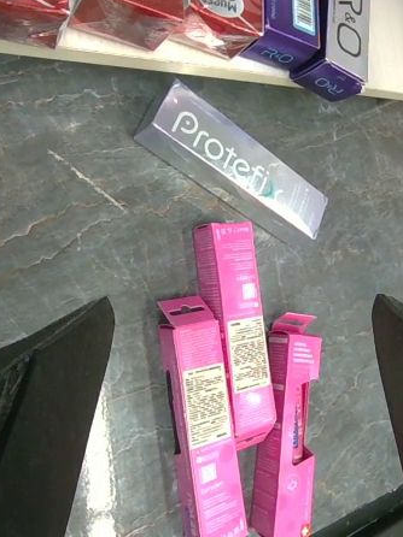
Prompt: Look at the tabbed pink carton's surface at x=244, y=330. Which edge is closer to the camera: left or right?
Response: the left edge

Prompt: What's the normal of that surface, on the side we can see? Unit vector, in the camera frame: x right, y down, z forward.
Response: (0.49, -0.07, -0.87)

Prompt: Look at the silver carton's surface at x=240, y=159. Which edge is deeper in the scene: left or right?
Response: the right edge

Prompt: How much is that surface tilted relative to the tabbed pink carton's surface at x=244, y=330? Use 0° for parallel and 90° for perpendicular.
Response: 1°

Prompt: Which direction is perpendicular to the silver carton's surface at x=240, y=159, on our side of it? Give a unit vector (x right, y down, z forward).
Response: (0.50, -0.06, -0.86)

